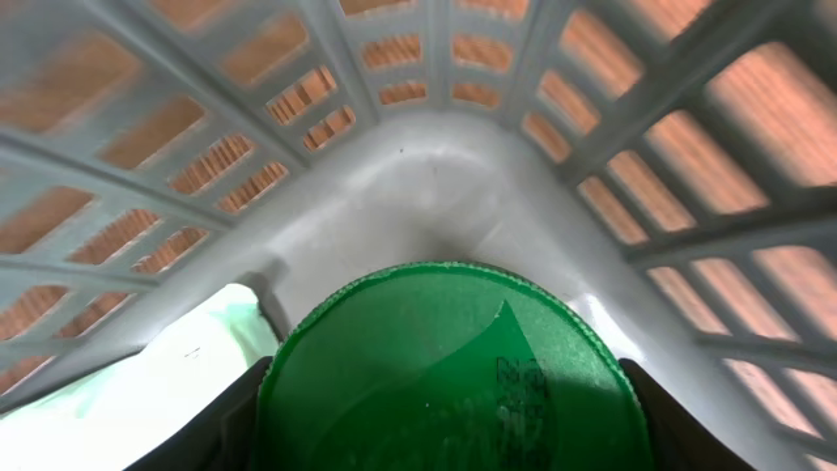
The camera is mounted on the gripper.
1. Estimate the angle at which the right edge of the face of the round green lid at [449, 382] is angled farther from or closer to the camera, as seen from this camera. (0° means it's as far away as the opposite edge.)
1° closer
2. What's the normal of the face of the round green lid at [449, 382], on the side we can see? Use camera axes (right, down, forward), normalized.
x=-0.08, y=-0.25, z=-0.96
